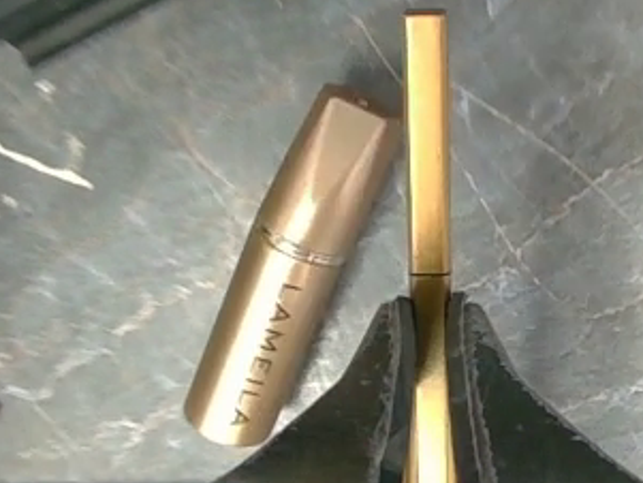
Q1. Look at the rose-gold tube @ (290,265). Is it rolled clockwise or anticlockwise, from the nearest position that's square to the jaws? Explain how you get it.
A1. Ends: upper (357,93); lower (220,443)
Axis, lower to upper (right, down, forward): x=0.35, y=-0.89, z=-0.28
Fingers: x=0.08, y=-0.79, z=0.61
Result: Clockwise

